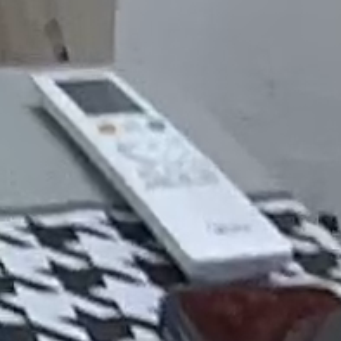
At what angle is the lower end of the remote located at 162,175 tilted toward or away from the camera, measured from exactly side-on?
toward the camera by 52°
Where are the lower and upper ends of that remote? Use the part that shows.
274,295 and 43,61
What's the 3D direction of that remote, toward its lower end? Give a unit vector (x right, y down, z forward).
[0.46, 0.43, -0.77]
